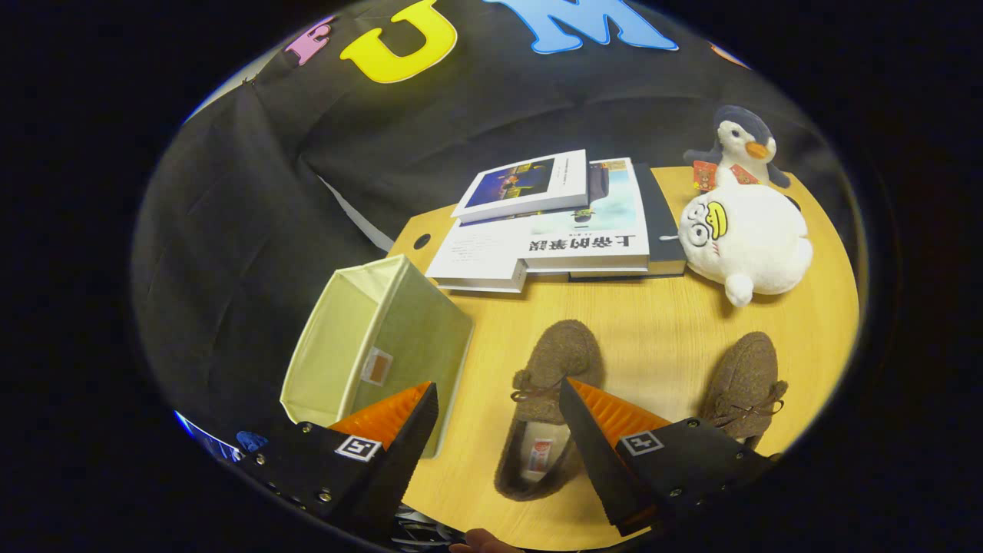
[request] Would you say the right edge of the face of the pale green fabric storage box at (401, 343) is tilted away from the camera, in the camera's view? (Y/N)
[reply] Y
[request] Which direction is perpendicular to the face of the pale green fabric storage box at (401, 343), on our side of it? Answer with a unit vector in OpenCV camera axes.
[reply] x=0.88, y=-0.08, z=-0.47
